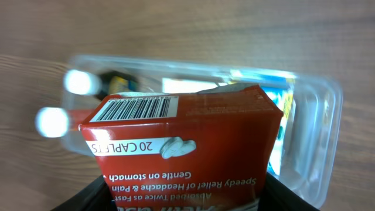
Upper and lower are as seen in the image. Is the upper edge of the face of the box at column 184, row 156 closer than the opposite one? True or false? True.
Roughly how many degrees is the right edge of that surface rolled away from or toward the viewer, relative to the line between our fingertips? 1° away.
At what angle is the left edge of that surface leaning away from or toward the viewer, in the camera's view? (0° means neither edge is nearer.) 0°.
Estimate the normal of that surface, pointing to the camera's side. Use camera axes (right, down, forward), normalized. (0.01, 0.41, -0.91)
